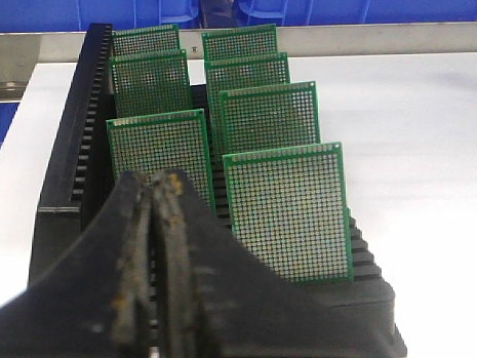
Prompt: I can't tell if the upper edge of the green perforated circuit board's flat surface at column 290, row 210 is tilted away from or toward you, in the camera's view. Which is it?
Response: toward

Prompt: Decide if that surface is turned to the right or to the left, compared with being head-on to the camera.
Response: right

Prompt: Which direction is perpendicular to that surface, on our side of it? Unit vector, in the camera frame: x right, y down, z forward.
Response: (0.14, 0.35, -0.93)

